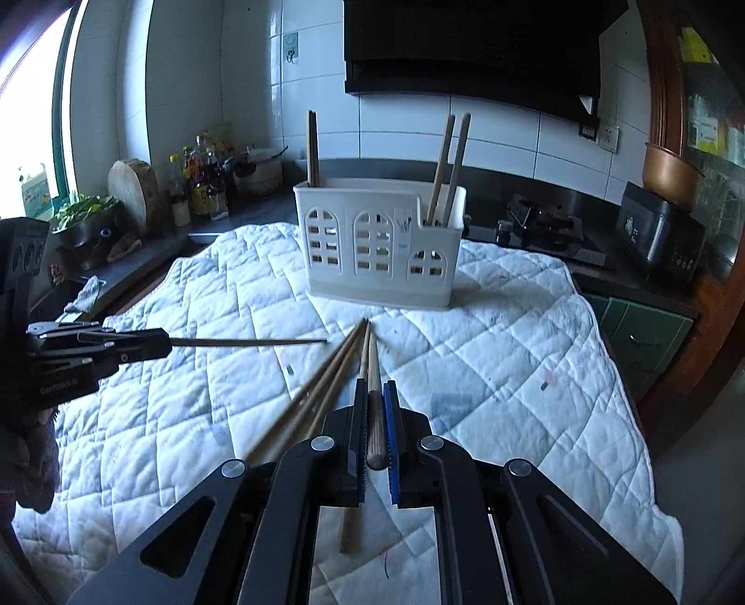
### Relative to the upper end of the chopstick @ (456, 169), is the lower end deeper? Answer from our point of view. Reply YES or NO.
YES

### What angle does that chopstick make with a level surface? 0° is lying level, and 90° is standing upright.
63 degrees.

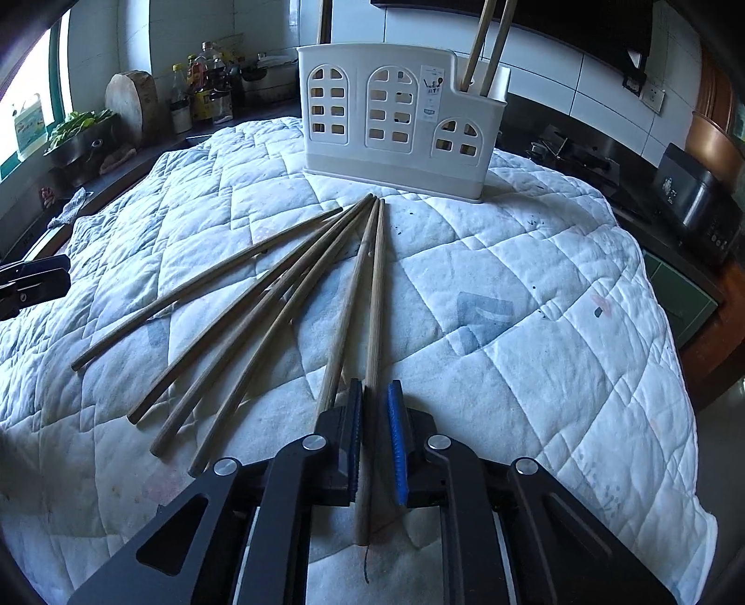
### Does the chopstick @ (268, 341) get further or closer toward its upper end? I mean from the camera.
Further.

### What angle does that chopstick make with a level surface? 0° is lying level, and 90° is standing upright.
0 degrees.

